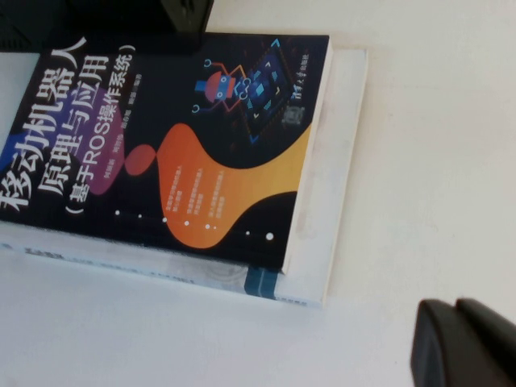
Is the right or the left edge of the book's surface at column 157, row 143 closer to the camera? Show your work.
Normal (right, down, forward): [-0.21, -0.35, -0.91]
Result: The right edge.
